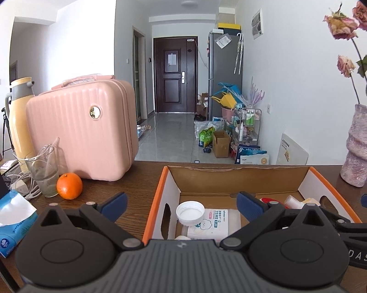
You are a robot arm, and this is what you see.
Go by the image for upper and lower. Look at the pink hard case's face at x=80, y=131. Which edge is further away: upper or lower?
lower
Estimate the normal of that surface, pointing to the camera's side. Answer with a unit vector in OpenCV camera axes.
(-0.02, 0.40, -0.92)
